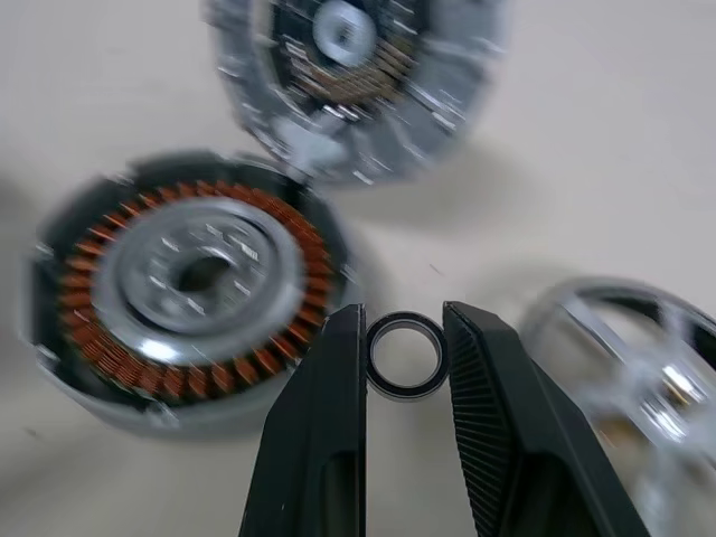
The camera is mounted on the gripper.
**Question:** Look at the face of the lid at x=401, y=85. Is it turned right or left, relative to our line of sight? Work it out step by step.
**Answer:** Normal (right, down, forward): x=-0.40, y=0.21, z=-0.89
Result: Left.

